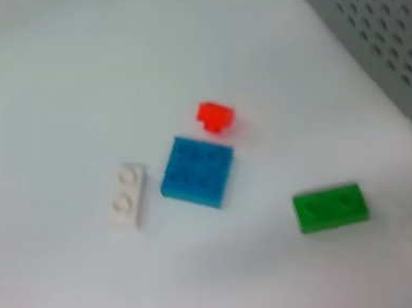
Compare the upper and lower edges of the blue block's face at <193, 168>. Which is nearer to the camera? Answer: lower
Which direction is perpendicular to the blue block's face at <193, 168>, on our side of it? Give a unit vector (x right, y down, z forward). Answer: [-0.07, -0.40, -0.92]
